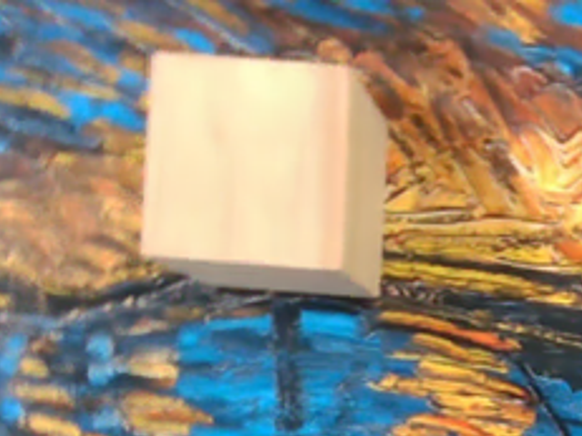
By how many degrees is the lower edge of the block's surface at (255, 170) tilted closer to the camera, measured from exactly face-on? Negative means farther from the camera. 13
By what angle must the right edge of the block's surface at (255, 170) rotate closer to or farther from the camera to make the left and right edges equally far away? Turn it 16 deg farther from the camera.
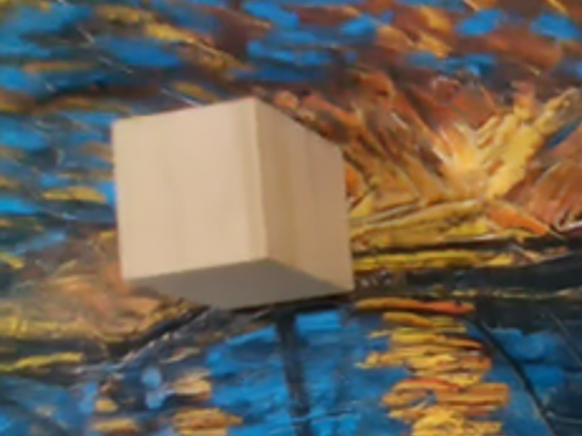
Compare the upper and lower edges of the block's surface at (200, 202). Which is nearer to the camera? Lower.
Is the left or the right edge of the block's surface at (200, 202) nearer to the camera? Right.
